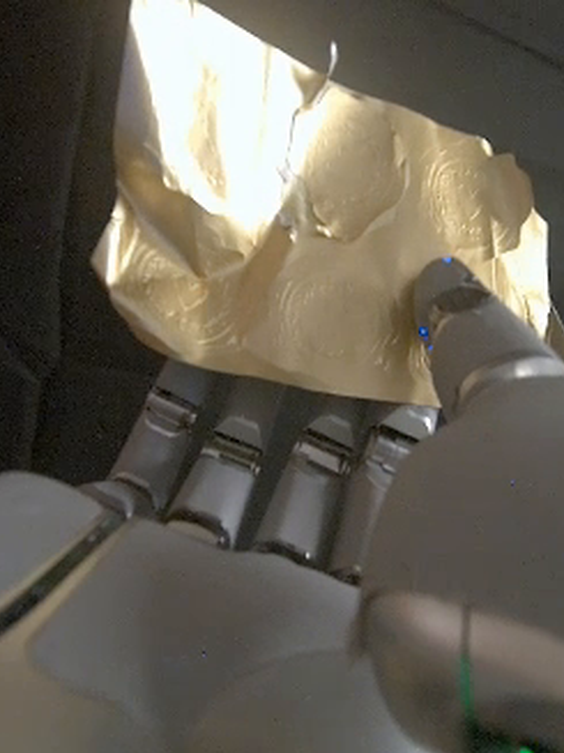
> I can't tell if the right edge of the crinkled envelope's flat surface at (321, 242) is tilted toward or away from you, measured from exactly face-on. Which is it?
away
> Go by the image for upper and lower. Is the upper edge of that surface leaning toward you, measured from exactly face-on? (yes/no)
no
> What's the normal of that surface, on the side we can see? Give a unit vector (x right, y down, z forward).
x=0.12, y=-0.23, z=-0.96
